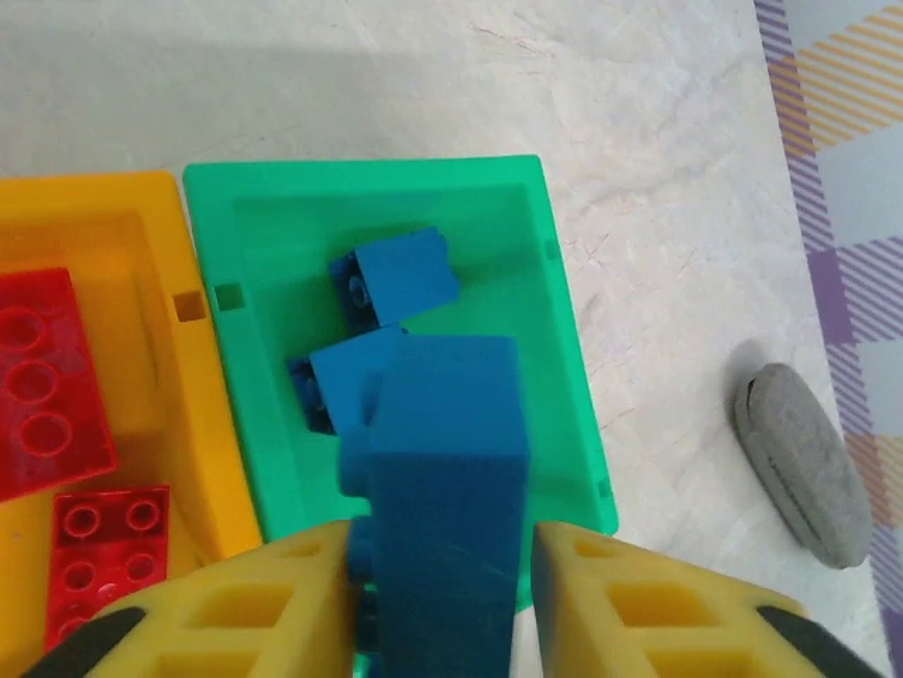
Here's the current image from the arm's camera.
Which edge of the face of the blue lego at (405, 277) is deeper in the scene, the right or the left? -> the right edge
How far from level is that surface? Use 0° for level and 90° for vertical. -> 1°
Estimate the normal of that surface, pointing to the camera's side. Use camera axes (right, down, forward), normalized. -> (0.50, -0.08, -0.86)
